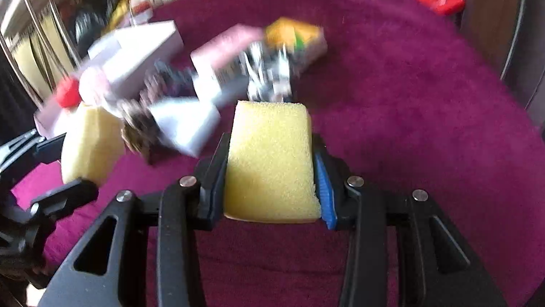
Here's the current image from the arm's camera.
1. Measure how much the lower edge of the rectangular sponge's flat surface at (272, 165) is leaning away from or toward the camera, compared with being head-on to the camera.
toward the camera by 17°
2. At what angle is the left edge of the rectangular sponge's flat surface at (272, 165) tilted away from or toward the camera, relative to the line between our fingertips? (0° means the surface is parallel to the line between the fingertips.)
away from the camera by 1°
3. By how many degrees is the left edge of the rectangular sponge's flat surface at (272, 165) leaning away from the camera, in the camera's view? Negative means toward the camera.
0
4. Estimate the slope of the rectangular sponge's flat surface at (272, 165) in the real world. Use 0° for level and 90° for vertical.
18°
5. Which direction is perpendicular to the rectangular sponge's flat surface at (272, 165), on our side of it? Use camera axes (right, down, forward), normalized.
(-0.01, -0.34, -0.94)
